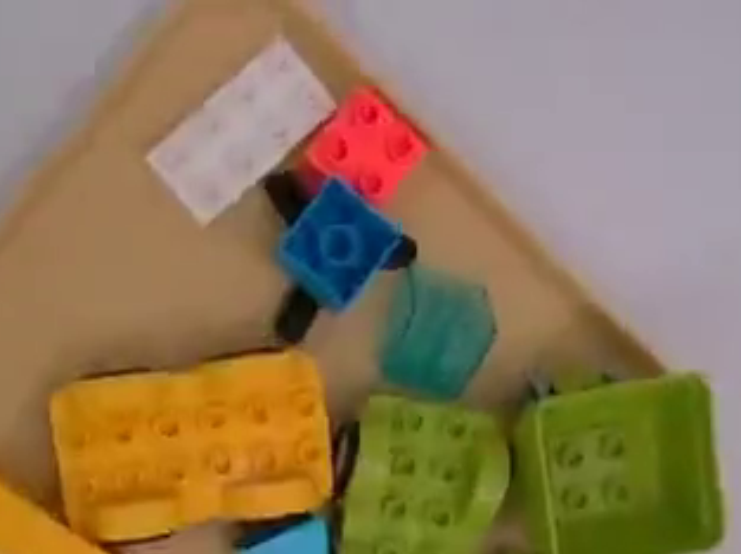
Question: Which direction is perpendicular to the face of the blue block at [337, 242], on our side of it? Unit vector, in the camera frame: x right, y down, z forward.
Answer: [0.21, 0.02, -0.98]

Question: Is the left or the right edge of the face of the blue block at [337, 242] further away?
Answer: The right edge

